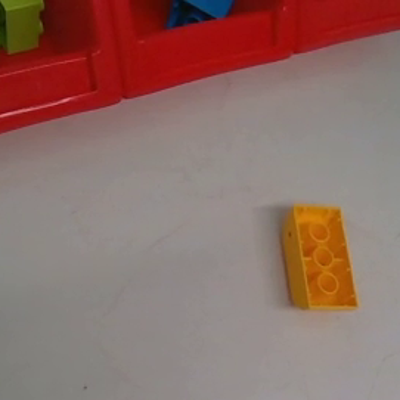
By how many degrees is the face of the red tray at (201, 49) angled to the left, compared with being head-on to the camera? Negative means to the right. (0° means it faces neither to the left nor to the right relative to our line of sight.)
-35
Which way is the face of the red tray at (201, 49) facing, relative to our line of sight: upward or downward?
Down
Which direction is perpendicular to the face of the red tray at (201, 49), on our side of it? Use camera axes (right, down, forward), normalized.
[0.56, 0.35, -0.75]
